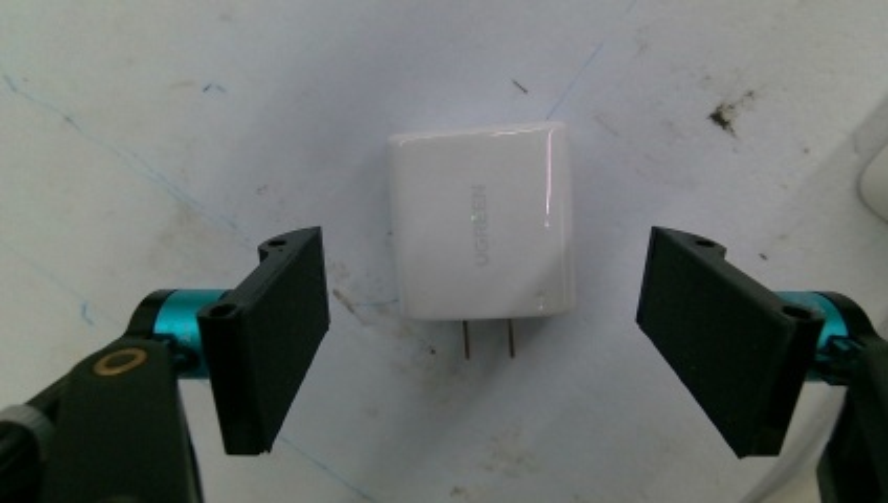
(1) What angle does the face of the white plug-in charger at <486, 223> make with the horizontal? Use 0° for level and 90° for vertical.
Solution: 1 deg
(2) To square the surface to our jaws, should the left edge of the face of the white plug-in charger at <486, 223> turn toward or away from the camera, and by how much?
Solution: turn it toward the camera by 6 deg
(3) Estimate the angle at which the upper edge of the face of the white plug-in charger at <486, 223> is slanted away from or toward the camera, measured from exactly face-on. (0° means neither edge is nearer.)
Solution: toward the camera by 6 deg
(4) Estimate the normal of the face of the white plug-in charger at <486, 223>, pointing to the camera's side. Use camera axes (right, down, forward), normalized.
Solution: x=-0.11, y=0.17, z=-0.98
